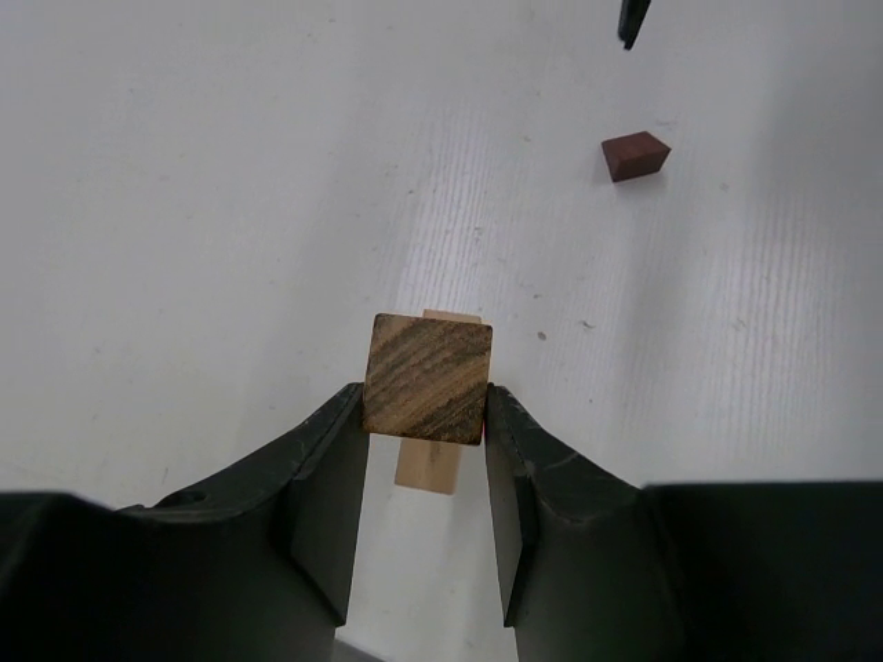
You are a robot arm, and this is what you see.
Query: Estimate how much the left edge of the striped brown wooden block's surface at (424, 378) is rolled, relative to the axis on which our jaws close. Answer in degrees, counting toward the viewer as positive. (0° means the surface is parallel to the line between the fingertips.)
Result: -3
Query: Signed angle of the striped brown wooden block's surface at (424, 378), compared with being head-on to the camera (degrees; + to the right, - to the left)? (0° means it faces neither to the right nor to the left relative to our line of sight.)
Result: -5
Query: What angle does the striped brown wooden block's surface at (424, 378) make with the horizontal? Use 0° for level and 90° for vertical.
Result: 4 degrees.
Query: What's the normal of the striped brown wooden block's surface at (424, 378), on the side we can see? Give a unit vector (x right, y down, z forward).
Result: x=-0.06, y=-0.19, z=-0.98
